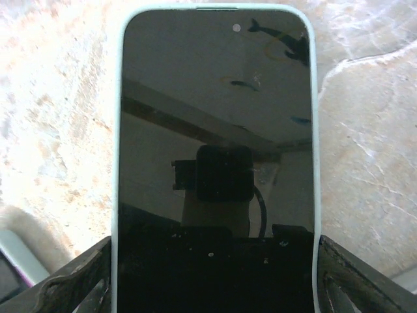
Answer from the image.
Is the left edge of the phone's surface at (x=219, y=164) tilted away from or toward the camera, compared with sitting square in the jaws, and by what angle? toward by 2 degrees
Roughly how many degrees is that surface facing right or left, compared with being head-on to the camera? right by 3 degrees
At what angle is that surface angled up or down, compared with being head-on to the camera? up by 3 degrees
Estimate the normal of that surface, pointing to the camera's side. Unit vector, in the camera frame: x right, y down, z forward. (0.00, -0.08, -1.00)
